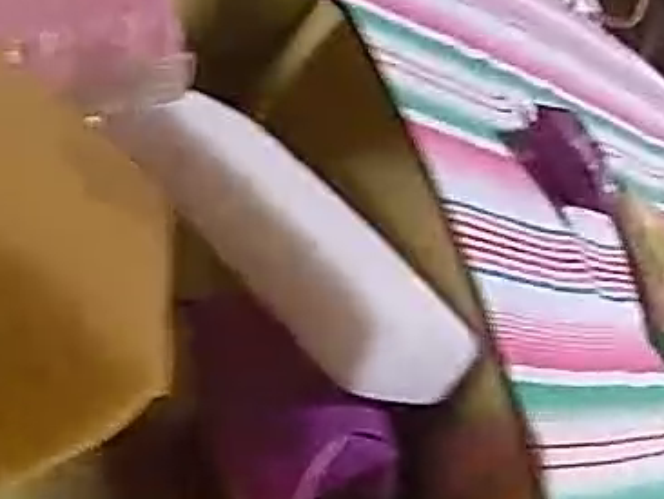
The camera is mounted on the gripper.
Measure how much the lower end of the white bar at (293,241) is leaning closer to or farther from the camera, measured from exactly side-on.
Closer by 12 degrees.
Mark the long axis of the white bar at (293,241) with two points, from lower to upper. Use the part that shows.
(443,405) and (130,85)
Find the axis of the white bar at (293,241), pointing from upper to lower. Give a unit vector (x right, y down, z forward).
(0.73, 0.66, -0.17)
